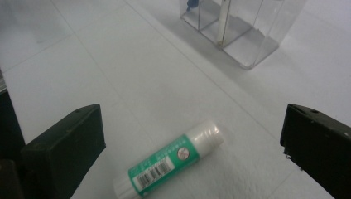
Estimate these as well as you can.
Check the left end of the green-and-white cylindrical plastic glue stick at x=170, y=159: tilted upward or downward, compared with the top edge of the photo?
Down.
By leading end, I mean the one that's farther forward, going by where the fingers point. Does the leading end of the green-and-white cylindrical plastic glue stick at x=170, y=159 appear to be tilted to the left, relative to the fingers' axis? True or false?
False.
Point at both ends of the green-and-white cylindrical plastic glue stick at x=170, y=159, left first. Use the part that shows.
x=115, y=194 and x=218, y=129
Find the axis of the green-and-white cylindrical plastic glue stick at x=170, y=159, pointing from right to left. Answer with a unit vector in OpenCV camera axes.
x=-0.85, y=0.49, z=-0.18
